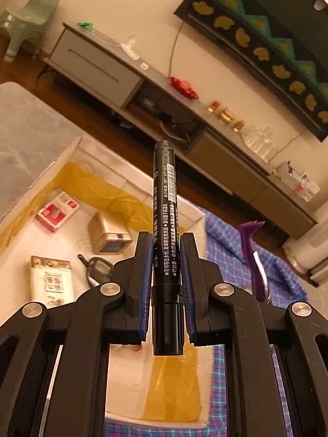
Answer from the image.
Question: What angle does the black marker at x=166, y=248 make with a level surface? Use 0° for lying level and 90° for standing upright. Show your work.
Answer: Ends: upper x=164, y=141; lower x=168, y=355
Axis, lower to upper (right, down, forward): (-0.01, -0.83, 0.55)
Up: (0.58, -0.59, -0.56)
Result: 10°

